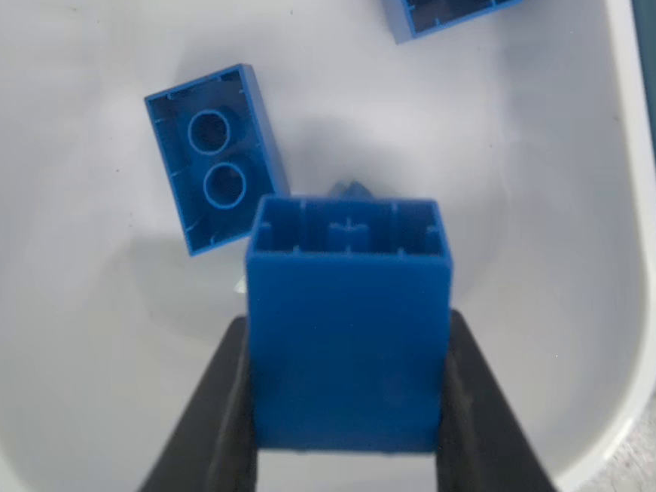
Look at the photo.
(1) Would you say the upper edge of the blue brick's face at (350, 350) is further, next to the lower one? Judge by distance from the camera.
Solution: No.
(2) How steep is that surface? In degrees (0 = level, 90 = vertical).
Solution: 11 deg.
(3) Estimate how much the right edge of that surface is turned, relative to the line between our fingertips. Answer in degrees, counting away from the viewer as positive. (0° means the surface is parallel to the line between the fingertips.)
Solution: -2
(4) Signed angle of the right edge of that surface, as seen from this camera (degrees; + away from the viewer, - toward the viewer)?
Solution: 0
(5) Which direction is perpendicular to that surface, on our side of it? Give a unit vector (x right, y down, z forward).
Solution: (-0.04, 0.48, -0.88)
